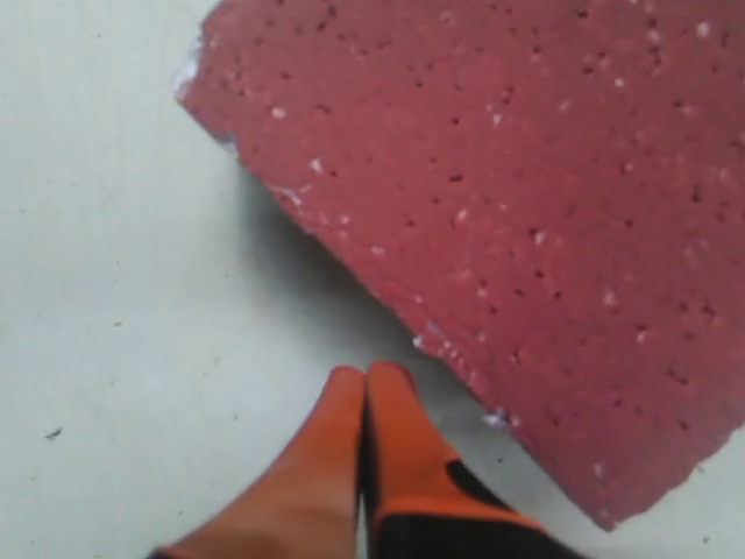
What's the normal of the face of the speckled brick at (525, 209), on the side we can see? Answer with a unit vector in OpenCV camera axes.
x=-0.06, y=0.16, z=-0.99

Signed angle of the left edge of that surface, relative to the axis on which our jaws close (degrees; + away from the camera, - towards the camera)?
4

